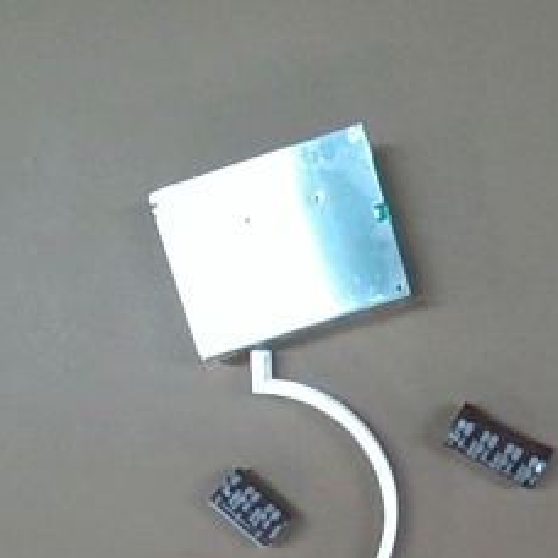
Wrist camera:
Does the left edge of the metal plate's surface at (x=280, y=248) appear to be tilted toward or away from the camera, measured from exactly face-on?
Away
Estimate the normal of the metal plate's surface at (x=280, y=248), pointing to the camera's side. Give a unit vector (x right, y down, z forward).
(-0.16, -0.08, -0.98)
